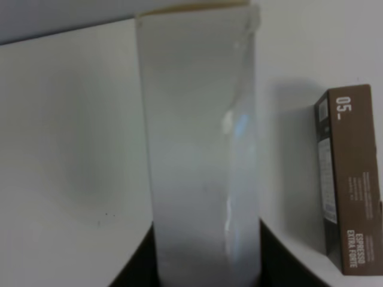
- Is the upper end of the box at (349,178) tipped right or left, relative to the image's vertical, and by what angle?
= left by 4°
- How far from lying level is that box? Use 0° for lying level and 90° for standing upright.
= 1°
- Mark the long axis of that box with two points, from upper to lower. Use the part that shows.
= (342,87) and (356,275)
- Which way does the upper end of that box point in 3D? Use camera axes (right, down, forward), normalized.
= (-0.05, -1.00, 0.08)
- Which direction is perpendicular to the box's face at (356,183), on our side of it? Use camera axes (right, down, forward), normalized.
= (-0.21, -0.06, -0.98)
